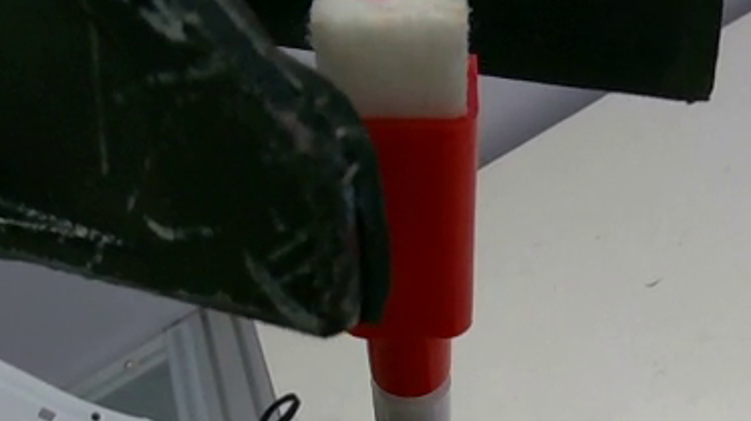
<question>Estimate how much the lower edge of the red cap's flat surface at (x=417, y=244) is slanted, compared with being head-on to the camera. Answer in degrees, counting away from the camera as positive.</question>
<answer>40</answer>
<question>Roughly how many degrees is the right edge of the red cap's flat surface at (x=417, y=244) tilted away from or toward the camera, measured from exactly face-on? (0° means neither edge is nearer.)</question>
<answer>Toward the camera by 9 deg</answer>
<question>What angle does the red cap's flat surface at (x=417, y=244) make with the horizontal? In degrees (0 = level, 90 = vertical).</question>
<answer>82 deg</answer>
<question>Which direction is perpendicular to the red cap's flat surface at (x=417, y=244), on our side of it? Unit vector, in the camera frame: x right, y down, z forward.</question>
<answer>(-0.17, 0.60, -0.78)</answer>
